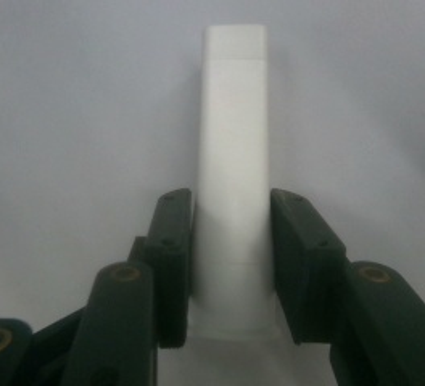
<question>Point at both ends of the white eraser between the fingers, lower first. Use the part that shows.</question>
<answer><230, 339> and <234, 25></answer>
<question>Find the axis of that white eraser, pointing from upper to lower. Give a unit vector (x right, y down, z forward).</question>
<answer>(-0.03, 0.97, -0.24)</answer>
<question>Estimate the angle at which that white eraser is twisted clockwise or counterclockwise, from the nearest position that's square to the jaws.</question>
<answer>2 degrees CW.</answer>
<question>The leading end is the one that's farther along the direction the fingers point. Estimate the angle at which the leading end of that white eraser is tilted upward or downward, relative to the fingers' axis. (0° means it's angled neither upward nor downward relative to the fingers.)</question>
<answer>58 degrees up.</answer>
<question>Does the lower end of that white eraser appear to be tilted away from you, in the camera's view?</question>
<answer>No.</answer>
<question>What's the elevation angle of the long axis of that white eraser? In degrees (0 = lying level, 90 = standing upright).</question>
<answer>5 degrees.</answer>
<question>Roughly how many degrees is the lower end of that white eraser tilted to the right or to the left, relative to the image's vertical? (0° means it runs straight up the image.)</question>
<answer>1 degree left.</answer>
